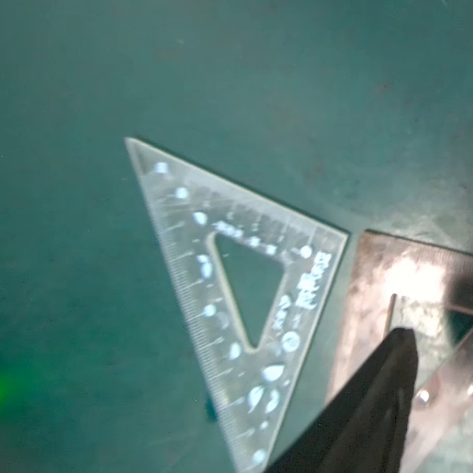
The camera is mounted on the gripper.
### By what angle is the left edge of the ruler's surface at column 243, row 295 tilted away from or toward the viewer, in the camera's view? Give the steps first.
Normal (right, down, forward): (-0.68, 0.11, -0.73)
Result: 42 deg away from the viewer

